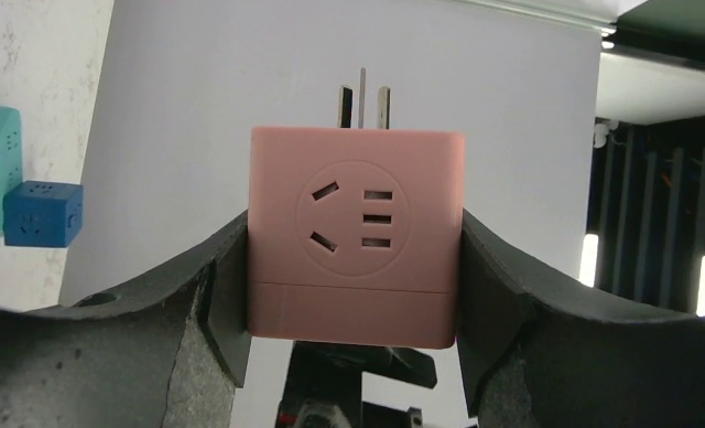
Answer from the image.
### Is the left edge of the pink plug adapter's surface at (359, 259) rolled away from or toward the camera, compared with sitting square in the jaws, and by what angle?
Away by 4 degrees.

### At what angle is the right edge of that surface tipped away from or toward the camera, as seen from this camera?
Toward by 4 degrees.

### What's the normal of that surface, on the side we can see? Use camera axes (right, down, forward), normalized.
[-0.08, 0.05, -1.00]

